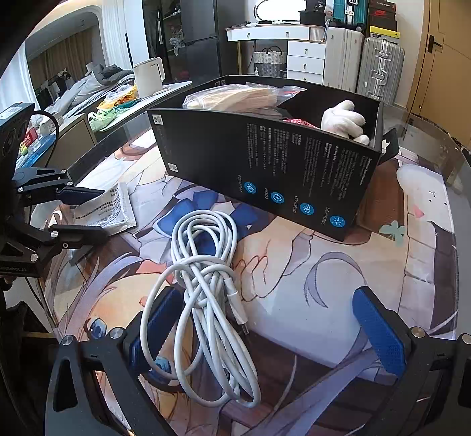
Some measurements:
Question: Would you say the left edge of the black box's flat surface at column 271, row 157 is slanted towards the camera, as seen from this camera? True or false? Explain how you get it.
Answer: Normal (right, down, forward): x=-0.56, y=0.67, z=-0.49
Result: false

